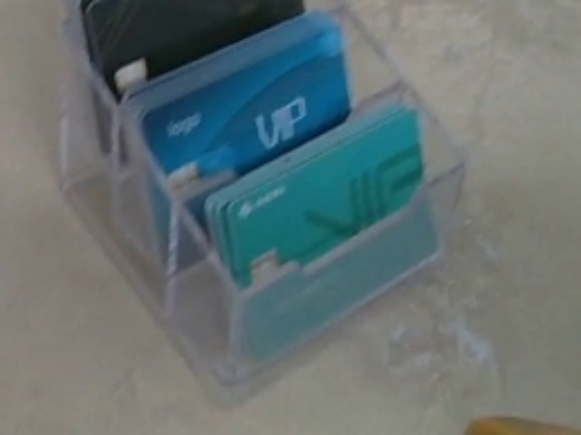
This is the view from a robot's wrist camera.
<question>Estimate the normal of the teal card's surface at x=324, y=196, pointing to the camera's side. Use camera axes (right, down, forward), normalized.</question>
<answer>[0.71, 0.22, -0.67]</answer>
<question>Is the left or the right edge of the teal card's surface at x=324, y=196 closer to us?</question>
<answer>Left</answer>
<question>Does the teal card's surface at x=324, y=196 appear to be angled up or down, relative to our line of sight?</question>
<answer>Down</answer>
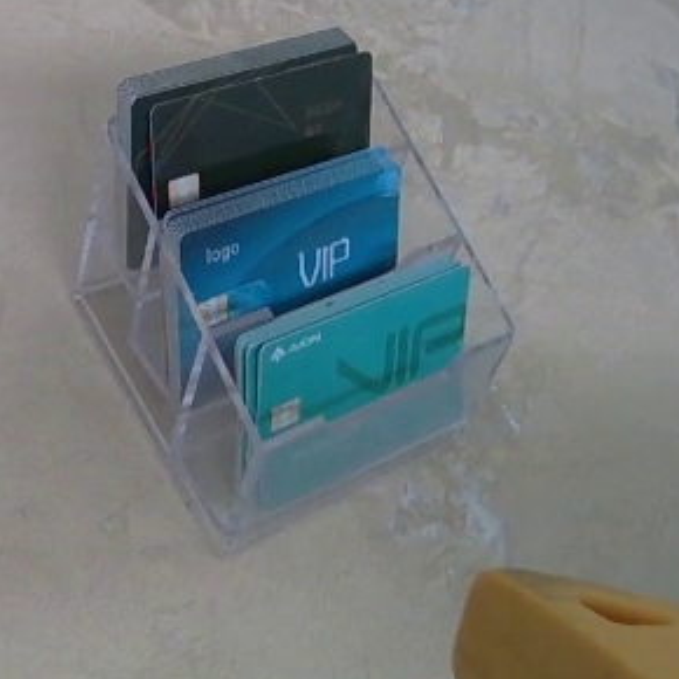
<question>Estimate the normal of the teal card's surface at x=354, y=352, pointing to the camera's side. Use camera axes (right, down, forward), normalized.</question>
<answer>[0.72, 0.33, -0.61]</answer>
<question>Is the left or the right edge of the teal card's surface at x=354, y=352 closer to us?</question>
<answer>Left</answer>
